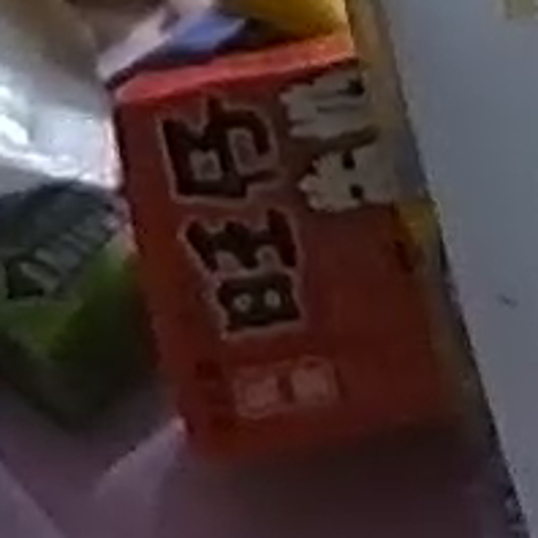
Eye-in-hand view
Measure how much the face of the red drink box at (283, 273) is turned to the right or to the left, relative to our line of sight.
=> Left by 6°.
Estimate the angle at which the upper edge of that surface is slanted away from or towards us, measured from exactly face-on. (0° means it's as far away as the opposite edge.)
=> Towards by 12°.
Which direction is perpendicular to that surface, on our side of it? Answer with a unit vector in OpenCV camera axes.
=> x=-0.11, y=0.21, z=-0.97
